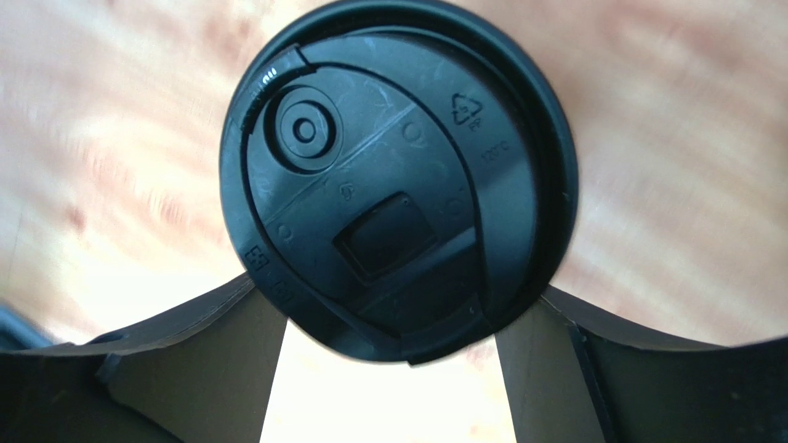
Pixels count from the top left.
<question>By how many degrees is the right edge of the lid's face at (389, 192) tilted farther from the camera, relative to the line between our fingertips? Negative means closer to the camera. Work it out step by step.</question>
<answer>Normal (right, down, forward): [-0.18, 0.25, -0.95]
Line between the fingertips: [1.00, -0.01, 0.00]
Result: -11</answer>
